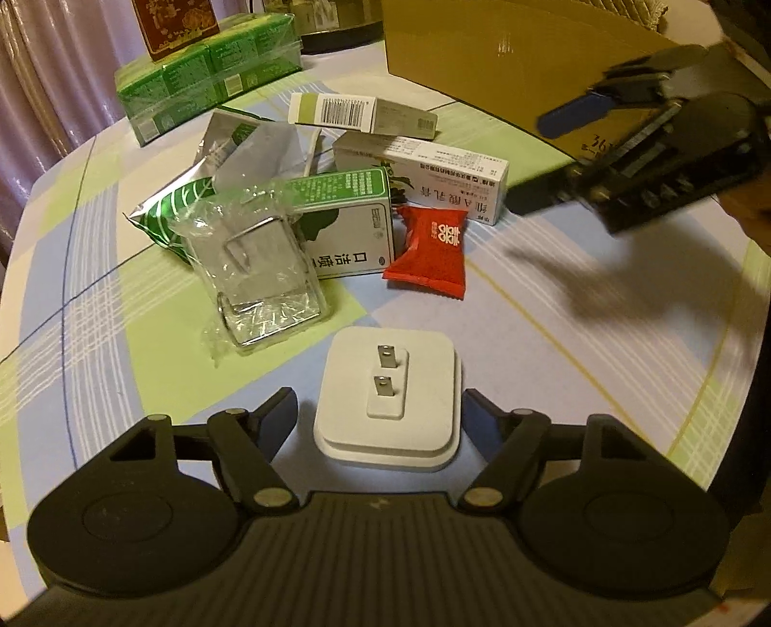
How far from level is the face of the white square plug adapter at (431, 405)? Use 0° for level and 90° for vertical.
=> 5 degrees
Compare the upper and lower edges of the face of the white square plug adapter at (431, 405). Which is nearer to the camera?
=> the lower edge
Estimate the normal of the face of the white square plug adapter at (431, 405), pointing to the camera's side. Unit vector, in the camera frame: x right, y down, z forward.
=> [0.03, -0.54, -0.84]
